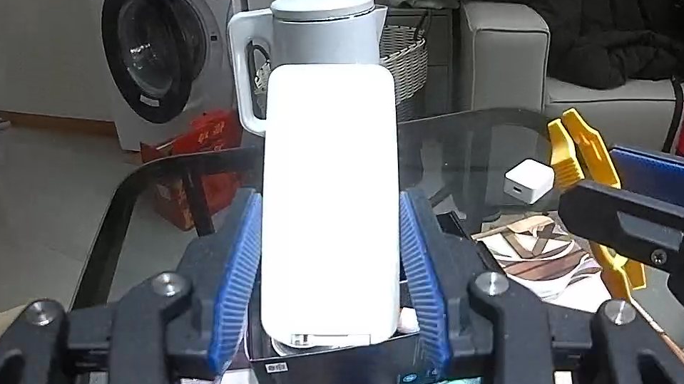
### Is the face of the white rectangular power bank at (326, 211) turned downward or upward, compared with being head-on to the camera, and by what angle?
5 degrees upward

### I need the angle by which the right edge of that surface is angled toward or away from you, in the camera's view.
3 degrees toward me

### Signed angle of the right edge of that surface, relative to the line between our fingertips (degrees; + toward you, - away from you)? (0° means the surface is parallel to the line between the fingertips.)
3

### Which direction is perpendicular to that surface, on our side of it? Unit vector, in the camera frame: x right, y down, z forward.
(-0.02, -0.13, -0.99)

